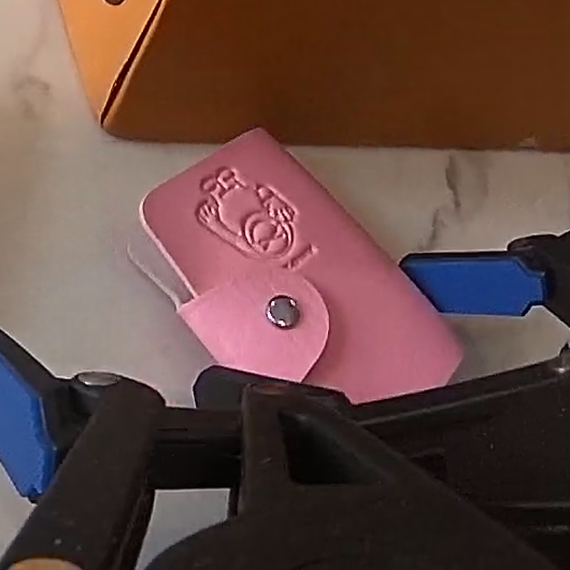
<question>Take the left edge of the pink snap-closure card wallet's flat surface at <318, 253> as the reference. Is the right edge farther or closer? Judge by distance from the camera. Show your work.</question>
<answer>Normal (right, down, forward): [0.42, -0.53, -0.74]
Result: Farther.</answer>
